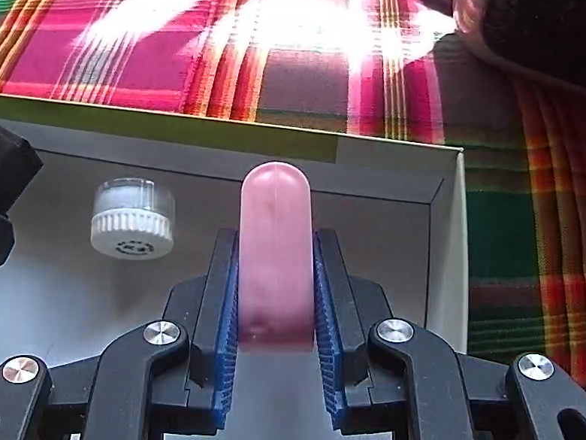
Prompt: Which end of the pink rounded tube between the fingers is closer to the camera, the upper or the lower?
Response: lower

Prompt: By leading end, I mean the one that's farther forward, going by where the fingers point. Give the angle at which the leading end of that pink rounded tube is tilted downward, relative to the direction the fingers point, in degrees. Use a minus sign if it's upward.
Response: -49

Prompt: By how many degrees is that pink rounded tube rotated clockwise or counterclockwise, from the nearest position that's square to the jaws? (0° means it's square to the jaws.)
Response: CW by 3 degrees

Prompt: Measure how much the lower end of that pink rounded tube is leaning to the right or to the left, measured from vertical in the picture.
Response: left by 2 degrees

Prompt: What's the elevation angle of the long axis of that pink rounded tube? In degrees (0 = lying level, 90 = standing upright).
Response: 9 degrees

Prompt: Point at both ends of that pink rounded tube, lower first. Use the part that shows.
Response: column 273, row 348 and column 280, row 162

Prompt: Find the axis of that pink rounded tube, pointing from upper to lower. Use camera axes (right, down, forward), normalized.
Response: x=-0.02, y=0.97, z=-0.26

